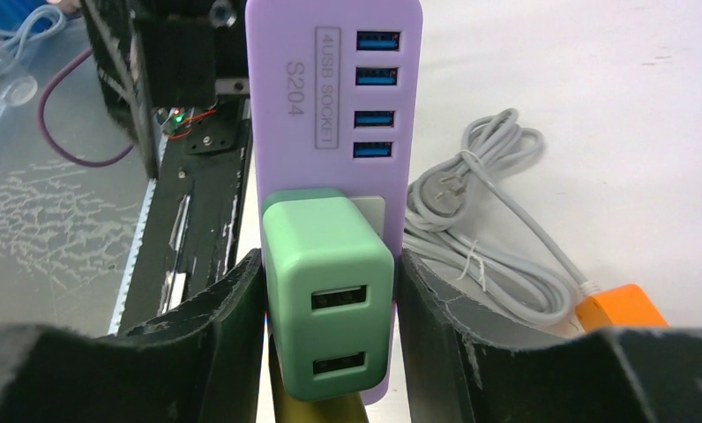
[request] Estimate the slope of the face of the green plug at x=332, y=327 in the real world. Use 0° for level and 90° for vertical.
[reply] 56°
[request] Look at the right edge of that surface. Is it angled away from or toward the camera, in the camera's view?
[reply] away
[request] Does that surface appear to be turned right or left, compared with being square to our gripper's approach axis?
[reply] right
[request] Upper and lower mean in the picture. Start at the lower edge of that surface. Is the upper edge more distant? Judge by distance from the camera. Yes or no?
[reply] no
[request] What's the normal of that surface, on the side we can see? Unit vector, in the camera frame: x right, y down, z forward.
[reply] [0.25, 0.37, -0.89]
